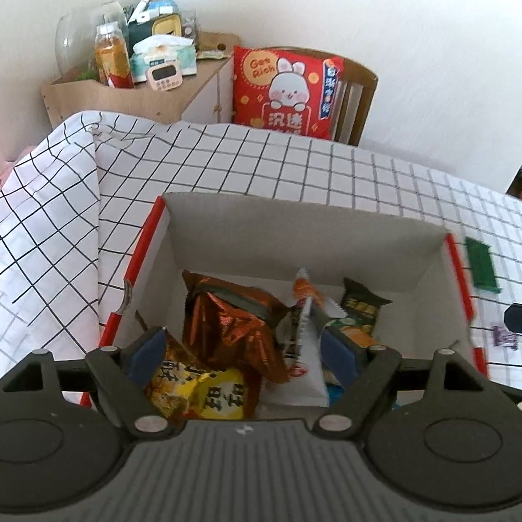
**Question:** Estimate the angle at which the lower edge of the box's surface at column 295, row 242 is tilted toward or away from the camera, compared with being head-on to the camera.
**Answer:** 43° away from the camera

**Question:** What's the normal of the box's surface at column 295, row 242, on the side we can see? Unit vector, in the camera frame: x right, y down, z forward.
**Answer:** [-0.09, 0.73, -0.68]

